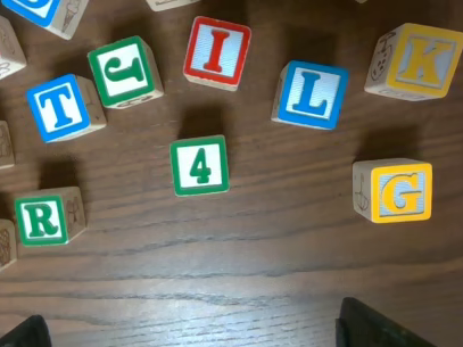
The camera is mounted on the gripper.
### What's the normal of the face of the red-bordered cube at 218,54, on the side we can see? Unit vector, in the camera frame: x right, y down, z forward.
(0.01, 0.12, -0.99)

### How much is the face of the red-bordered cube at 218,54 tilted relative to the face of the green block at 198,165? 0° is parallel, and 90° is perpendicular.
1 degree

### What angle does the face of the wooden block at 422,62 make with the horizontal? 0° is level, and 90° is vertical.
1 degree

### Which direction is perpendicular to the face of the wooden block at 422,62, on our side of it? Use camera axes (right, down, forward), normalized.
(-0.01, 0.12, -0.99)

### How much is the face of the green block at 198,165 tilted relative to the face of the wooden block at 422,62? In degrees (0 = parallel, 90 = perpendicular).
1 degree

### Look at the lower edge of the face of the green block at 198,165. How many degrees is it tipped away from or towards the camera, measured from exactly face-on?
6 degrees away

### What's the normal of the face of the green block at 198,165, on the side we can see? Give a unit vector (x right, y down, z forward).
(0.02, 0.13, -0.99)

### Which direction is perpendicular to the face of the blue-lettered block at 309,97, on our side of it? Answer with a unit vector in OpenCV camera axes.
(0.01, 0.12, -0.99)

